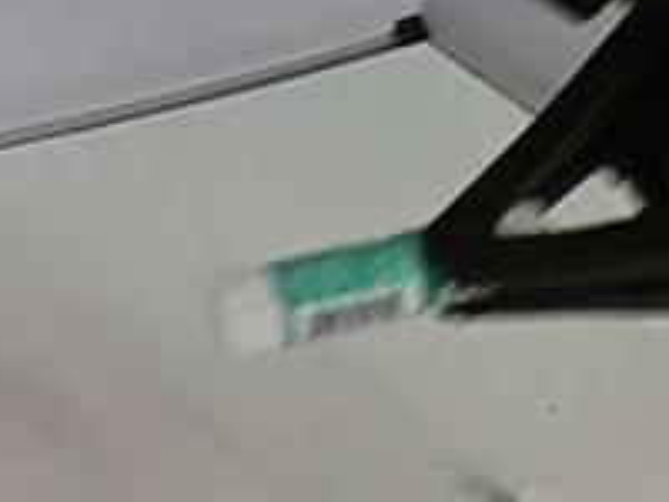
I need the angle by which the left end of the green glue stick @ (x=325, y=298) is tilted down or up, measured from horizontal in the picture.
Down by 14°.
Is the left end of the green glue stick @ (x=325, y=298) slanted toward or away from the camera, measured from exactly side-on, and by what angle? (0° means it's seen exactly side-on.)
0°.
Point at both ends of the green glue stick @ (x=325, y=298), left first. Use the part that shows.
(x=213, y=325) and (x=437, y=267)
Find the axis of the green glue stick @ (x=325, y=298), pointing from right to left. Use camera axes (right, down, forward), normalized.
[-0.96, 0.27, -0.01]
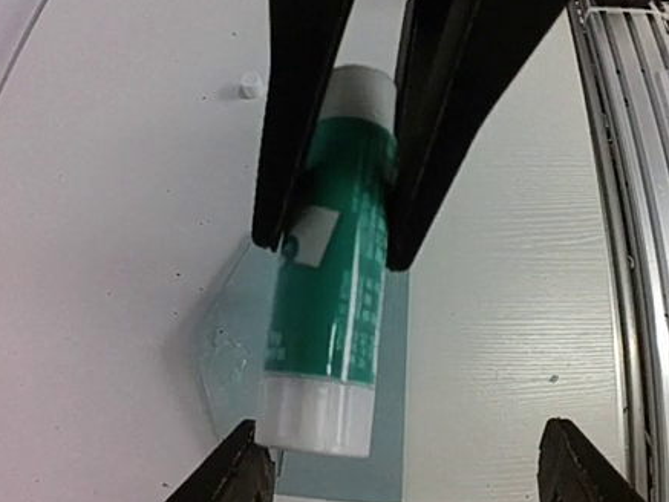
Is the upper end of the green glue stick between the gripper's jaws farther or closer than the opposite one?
Farther.
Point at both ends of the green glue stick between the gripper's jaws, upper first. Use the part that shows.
(x=364, y=66) and (x=311, y=452)
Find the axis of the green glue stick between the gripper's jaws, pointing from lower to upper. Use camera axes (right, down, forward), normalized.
[0.13, -0.93, 0.33]
